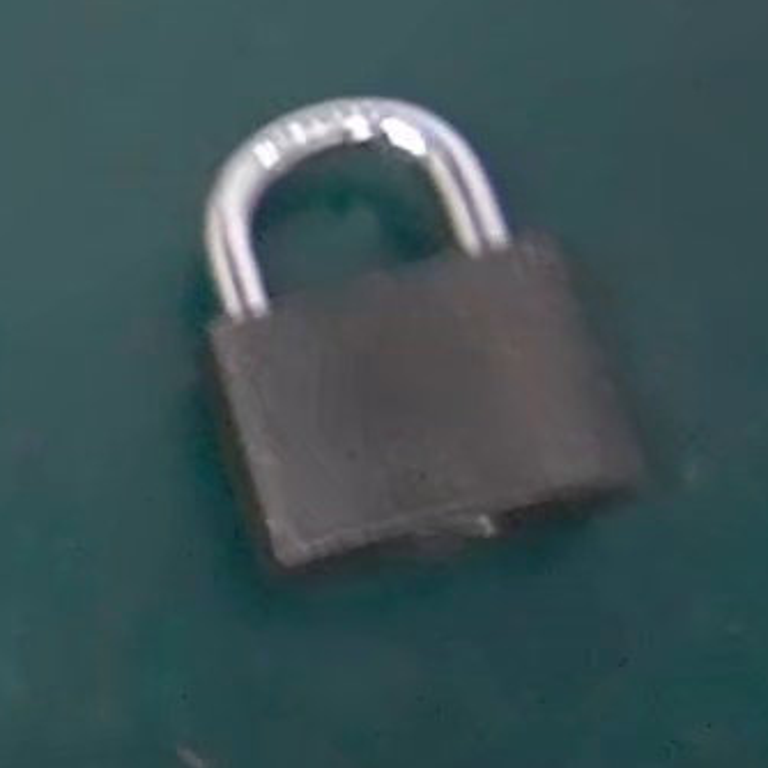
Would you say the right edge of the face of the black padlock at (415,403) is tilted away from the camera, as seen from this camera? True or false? true
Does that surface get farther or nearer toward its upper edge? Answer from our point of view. farther
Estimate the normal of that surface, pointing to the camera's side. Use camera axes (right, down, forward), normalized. (0.16, -0.41, -0.90)
